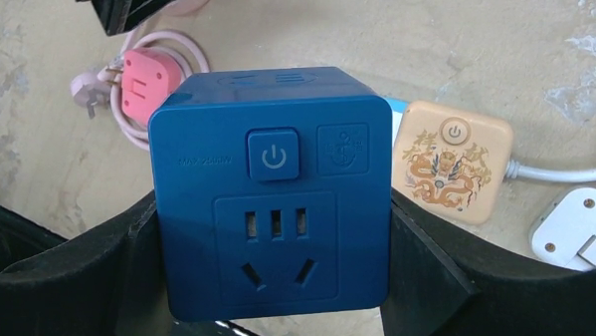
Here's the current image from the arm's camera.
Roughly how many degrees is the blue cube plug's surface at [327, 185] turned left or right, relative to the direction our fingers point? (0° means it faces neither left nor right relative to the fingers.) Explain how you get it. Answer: Normal (right, down, forward): x=0.10, y=0.30, z=-0.95
Fingers: x=-0.02, y=-0.80, z=0.60
Result: 5° right
